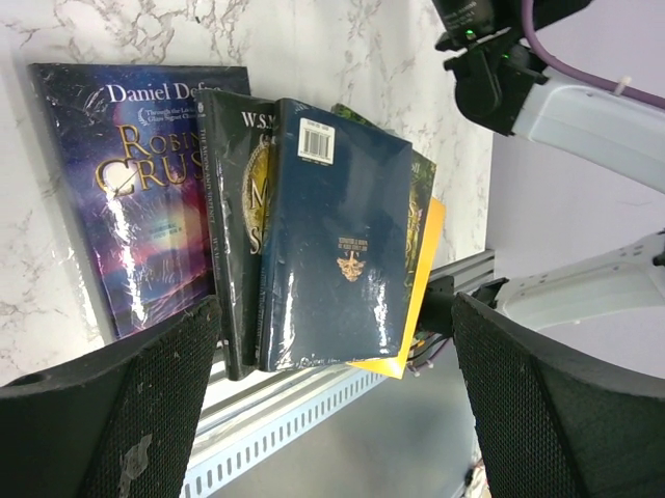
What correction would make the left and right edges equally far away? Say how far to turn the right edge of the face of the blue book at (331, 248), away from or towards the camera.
turn it 37° towards the camera
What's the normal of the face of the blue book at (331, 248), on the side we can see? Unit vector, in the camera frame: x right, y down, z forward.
(0.61, 0.02, -0.79)
